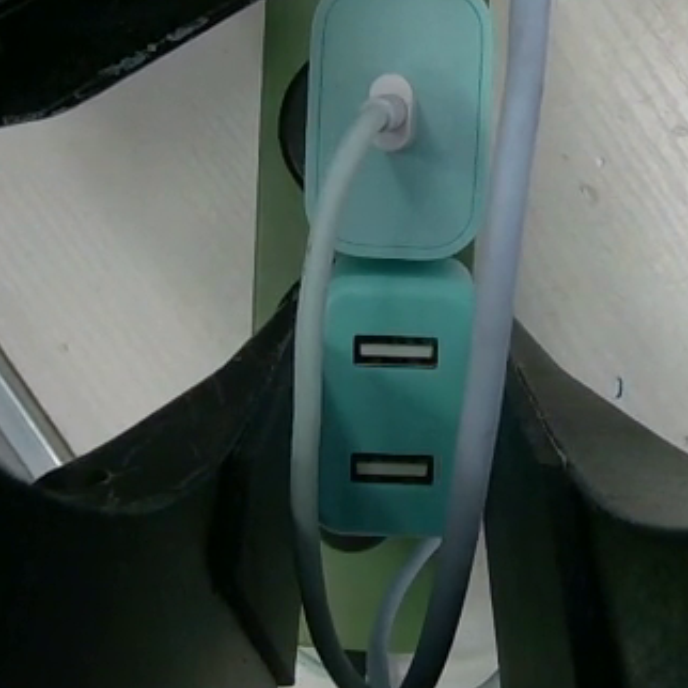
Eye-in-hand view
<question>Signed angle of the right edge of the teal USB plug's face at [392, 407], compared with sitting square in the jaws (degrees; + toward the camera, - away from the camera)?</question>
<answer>1</answer>
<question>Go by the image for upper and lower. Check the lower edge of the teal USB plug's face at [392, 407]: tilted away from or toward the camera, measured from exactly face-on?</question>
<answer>away</answer>
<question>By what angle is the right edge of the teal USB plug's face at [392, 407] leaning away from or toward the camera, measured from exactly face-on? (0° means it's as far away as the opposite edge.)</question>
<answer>2° toward</answer>
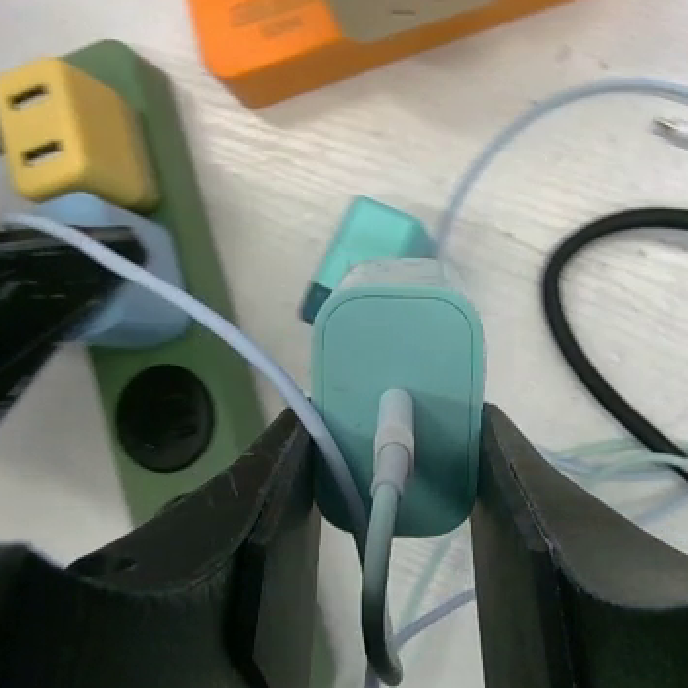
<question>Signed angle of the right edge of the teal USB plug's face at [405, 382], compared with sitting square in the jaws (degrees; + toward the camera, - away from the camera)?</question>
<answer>0</answer>
